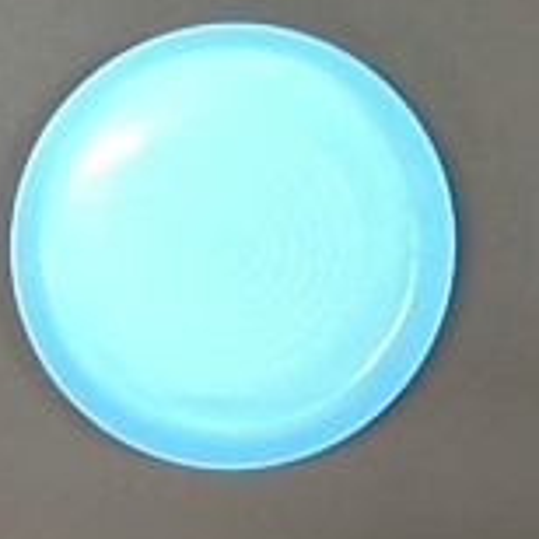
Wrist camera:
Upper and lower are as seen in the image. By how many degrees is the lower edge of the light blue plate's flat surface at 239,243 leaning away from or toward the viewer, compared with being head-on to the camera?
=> Away from the viewer by 3°.
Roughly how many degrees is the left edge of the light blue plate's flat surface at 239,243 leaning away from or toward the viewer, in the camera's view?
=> 0°.
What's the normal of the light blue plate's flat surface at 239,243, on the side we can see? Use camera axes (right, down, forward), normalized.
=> [0.02, 0.07, -1.00]
